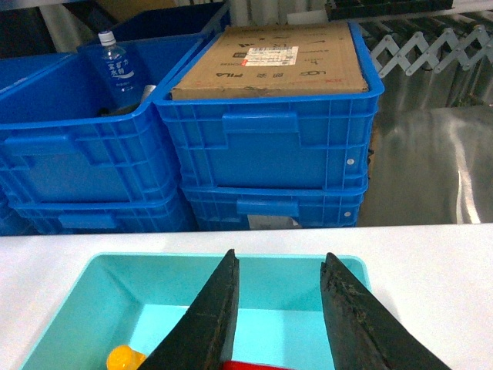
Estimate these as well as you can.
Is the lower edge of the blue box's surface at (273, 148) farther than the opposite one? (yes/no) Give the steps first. Normal (right, down, forward): [-0.15, 0.63, -0.76]
Result: Yes.
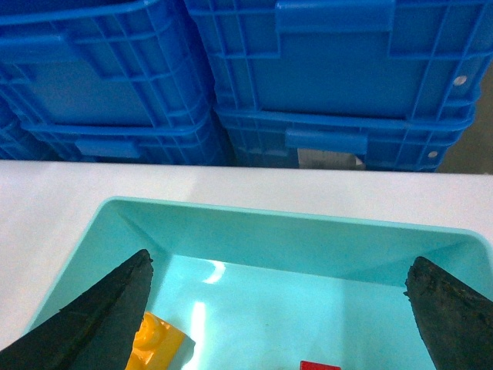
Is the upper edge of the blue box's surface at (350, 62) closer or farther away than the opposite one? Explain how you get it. Normal (right, down, forward): [-0.25, 0.81, -0.54]
Result: Closer.
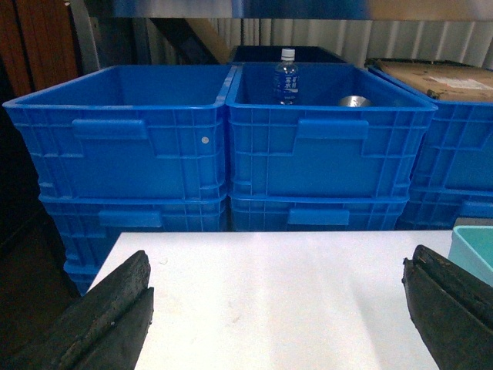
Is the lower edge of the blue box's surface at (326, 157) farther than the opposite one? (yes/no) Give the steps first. Normal (right, down, forward): [-0.02, 0.52, -0.85]
Result: Yes.
